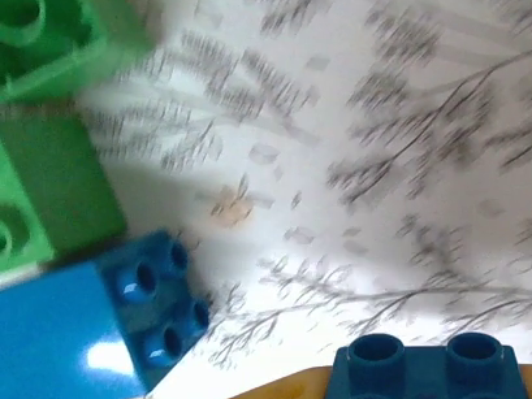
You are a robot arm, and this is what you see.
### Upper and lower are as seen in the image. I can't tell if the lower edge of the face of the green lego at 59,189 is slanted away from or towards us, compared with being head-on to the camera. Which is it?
towards

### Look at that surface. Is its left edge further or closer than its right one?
closer

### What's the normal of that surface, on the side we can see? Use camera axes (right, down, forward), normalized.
(0.89, -0.33, -0.31)

